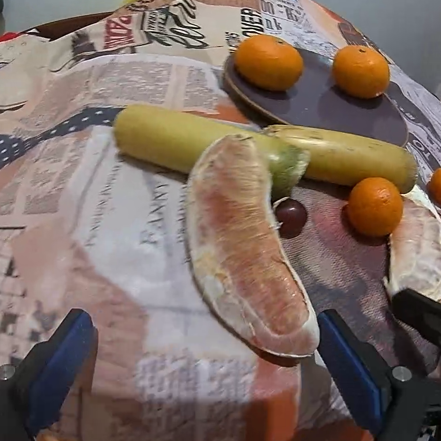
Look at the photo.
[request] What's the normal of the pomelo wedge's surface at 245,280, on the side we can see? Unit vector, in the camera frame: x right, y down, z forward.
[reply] [-0.41, -0.19, -0.89]
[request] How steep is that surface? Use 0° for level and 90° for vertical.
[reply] 37°
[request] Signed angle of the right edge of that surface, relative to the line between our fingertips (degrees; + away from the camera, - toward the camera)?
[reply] -28
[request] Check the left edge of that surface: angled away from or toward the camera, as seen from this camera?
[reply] away from the camera
